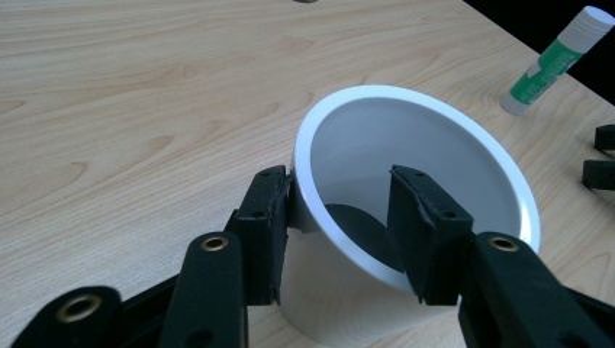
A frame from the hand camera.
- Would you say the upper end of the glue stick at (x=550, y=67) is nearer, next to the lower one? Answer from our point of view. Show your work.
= Ends: upper (x=605, y=12); lower (x=507, y=111)
Axis, lower to upper (right, down, forward): x=0.20, y=-0.56, z=-0.80
Result: Yes
